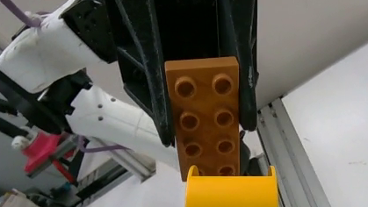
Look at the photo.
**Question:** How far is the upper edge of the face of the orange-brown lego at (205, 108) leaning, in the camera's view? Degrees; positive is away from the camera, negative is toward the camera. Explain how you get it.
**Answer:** Normal (right, down, forward): x=0.02, y=0.39, z=-0.92
Result: -23

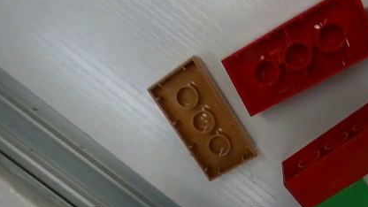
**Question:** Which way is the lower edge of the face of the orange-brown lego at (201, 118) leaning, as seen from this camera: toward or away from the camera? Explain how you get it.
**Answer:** Normal (right, down, forward): x=-0.17, y=0.18, z=-0.97
Result: Away

